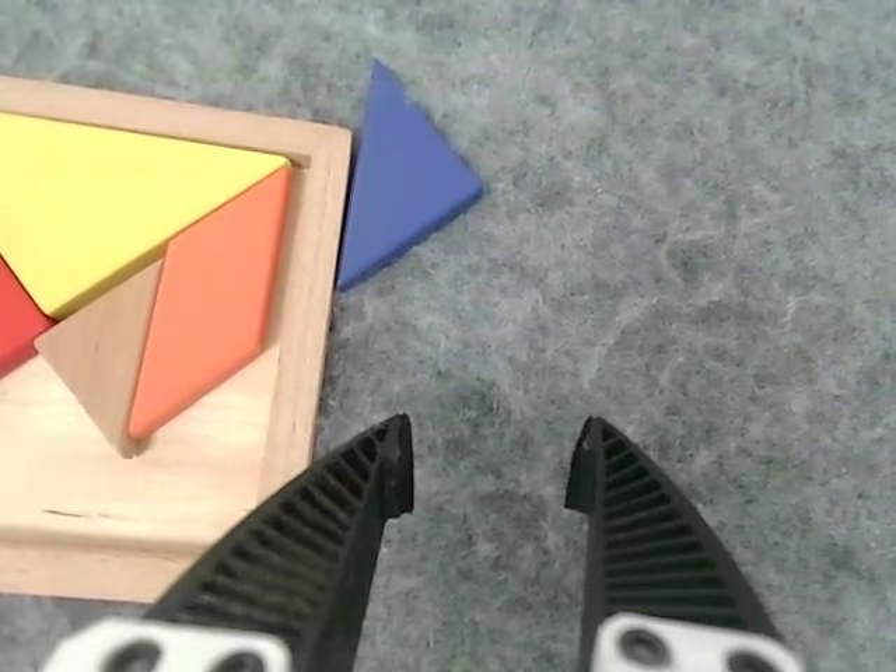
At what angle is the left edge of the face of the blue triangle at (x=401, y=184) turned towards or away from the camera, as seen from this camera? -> Towards by 2 degrees.
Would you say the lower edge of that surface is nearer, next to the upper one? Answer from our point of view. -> Yes.
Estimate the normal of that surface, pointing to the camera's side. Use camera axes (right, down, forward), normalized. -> (0.10, -0.21, -0.97)
